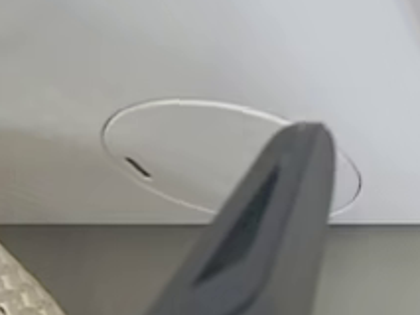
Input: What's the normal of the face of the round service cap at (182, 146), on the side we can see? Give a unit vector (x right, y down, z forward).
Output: x=-0.24, y=0.87, z=-0.43
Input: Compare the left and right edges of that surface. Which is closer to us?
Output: The right edge.
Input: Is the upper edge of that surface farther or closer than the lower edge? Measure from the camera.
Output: Closer.
